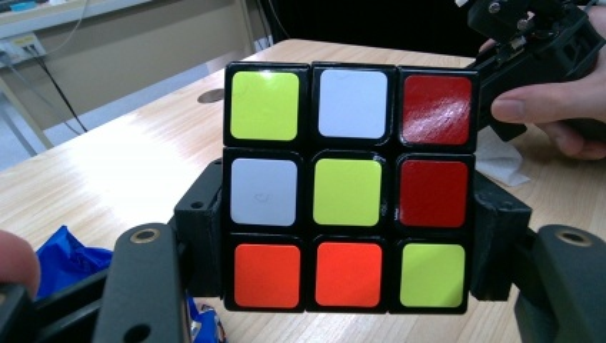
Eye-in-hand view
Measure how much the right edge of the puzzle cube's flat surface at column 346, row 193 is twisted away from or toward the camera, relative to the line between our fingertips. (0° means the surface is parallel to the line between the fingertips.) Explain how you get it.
Normal (right, down, forward): [-0.03, 0.06, -1.00]
Line between the fingertips: [1.00, 0.00, 0.00]
Result: 2° toward

